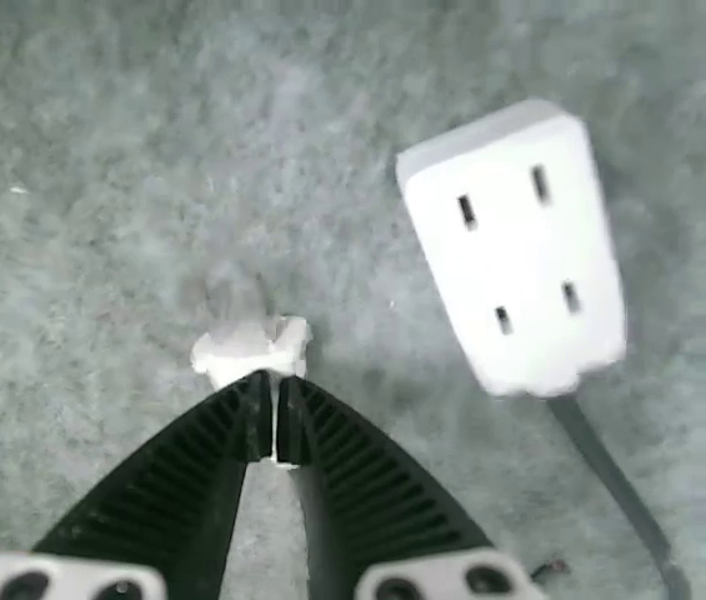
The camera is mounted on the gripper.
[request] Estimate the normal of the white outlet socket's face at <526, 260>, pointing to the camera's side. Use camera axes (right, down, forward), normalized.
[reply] (-0.02, 0.44, -0.90)
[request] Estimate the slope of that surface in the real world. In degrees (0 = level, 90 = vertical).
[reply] 1 degree.
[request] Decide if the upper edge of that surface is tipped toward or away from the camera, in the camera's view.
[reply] Toward the camera.
